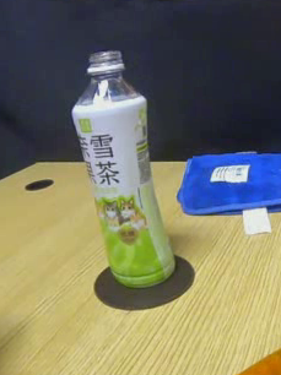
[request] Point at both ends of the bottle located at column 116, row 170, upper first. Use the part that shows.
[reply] column 101, row 51 and column 148, row 286
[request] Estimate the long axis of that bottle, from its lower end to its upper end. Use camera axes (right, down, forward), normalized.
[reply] (-0.18, -0.94, -0.29)
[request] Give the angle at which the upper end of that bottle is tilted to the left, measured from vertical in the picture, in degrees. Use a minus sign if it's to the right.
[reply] 11
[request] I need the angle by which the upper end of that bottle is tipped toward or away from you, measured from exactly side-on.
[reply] 15° toward
